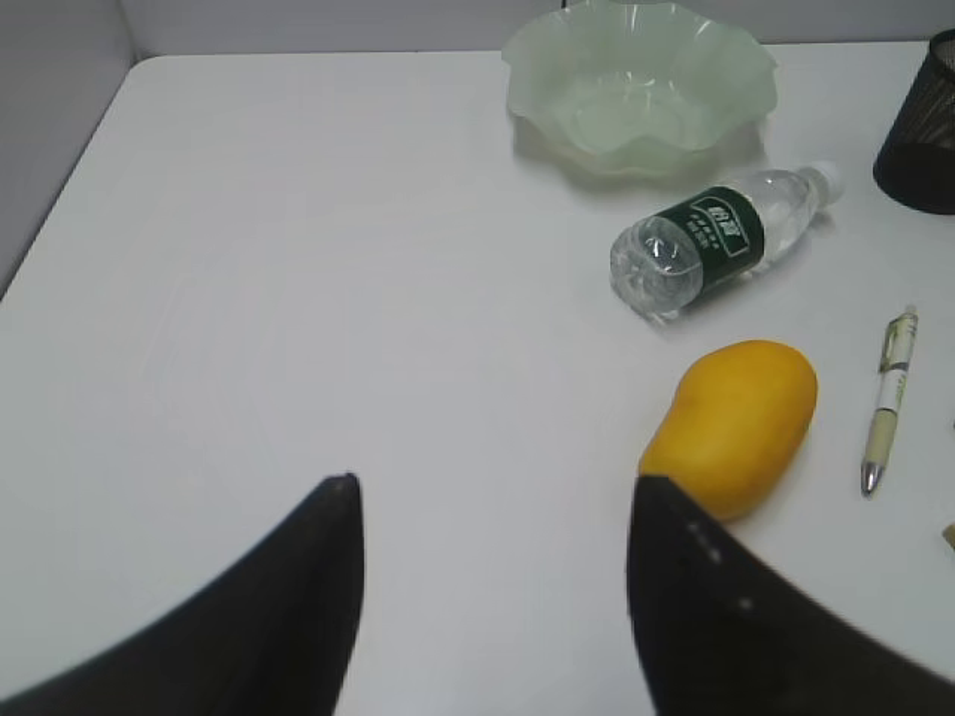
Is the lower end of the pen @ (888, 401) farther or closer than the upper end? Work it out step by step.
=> Ends: lower (869, 497); upper (907, 305)
Axis, upper to lower (right, down, forward): (-0.47, 0.69, -0.56)
Result: closer
